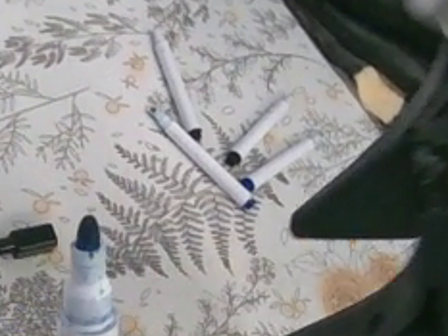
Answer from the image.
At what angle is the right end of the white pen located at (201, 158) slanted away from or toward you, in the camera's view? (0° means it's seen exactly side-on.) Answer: 4 degrees toward me.
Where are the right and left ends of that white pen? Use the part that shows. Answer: (252, 206) and (150, 110)
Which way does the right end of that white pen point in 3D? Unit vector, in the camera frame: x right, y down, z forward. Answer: [0.73, 0.69, -0.03]
